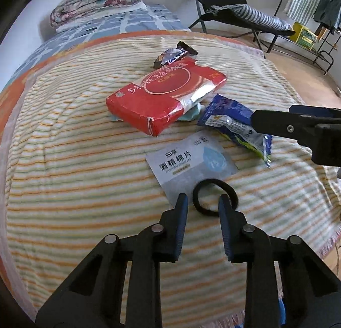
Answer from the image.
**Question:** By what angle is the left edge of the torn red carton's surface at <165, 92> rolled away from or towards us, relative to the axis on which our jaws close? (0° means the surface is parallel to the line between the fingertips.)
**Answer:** towards us by 5°

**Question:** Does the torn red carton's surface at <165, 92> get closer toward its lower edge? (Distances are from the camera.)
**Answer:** yes

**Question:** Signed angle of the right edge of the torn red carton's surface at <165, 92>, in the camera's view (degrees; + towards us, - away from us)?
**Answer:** 7

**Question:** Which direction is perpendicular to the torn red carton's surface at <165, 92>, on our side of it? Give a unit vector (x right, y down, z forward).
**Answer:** x=-0.07, y=-0.52, z=-0.85

